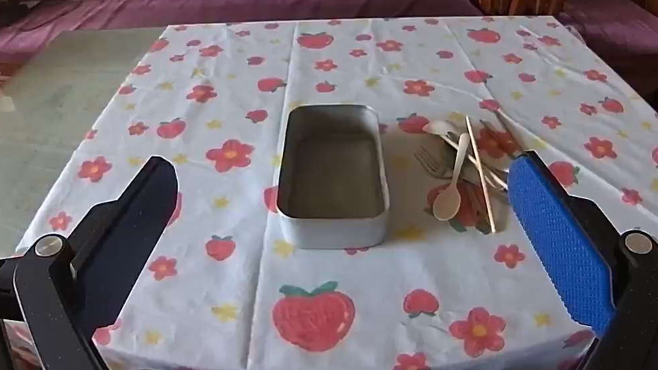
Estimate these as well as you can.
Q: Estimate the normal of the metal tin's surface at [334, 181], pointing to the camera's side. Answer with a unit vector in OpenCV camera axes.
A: [-0.03, -0.69, -0.73]
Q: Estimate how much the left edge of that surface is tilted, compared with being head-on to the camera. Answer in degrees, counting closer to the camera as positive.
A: -2
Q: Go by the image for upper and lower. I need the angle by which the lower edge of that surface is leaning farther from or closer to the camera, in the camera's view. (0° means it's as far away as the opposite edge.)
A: Closer by 44°
